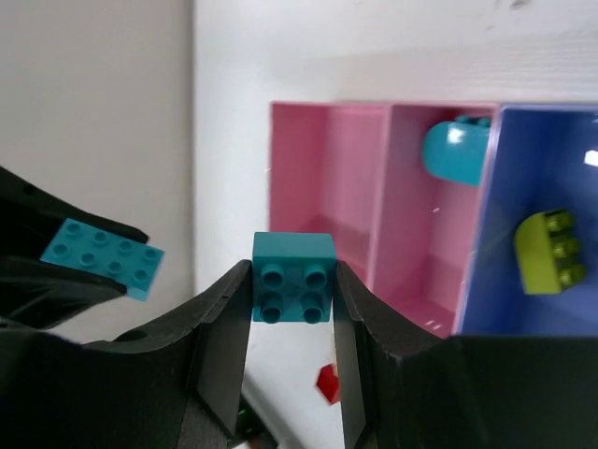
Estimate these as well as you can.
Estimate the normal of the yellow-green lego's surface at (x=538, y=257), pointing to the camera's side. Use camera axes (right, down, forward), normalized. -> x=-0.83, y=0.11, z=-0.54
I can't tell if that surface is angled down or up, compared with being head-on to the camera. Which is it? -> down
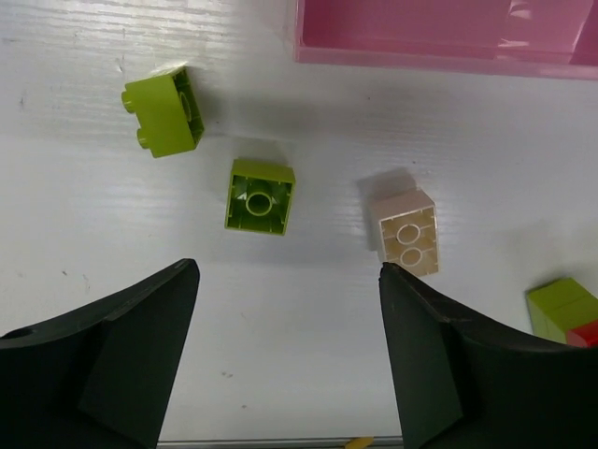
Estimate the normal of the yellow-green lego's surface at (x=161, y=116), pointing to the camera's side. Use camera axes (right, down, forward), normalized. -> x=0.11, y=0.48, z=-0.87
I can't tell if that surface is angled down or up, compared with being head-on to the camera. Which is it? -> down
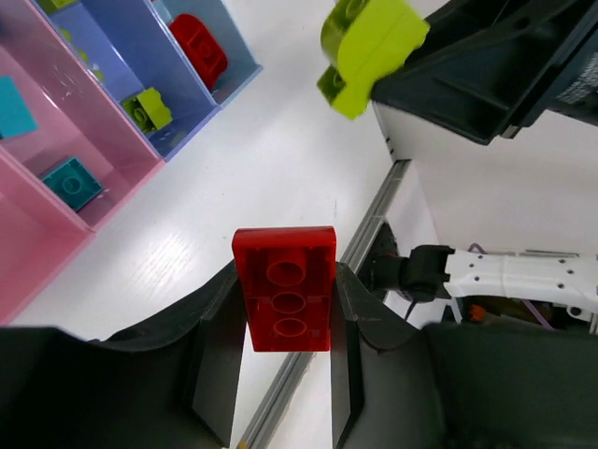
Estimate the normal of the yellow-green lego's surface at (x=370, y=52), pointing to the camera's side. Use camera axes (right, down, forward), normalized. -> x=0.20, y=0.69, z=-0.70
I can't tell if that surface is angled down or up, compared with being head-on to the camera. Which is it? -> down
